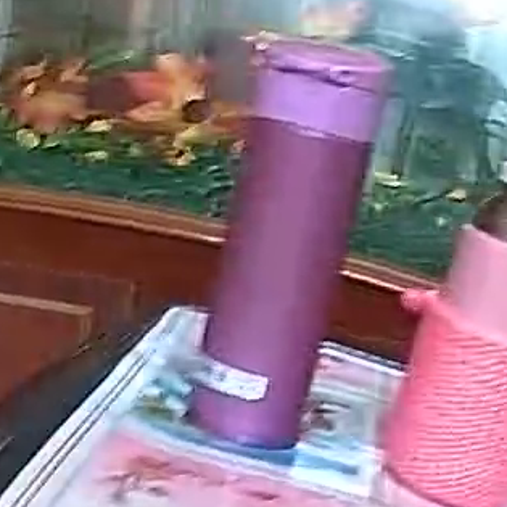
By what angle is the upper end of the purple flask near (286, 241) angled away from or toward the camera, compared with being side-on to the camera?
7 degrees toward
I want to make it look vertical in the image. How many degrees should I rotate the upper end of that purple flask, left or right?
turn it 13 degrees left
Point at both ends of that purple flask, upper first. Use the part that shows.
(332, 42) and (237, 442)
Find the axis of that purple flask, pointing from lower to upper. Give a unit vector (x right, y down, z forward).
[0.22, -0.97, -0.14]
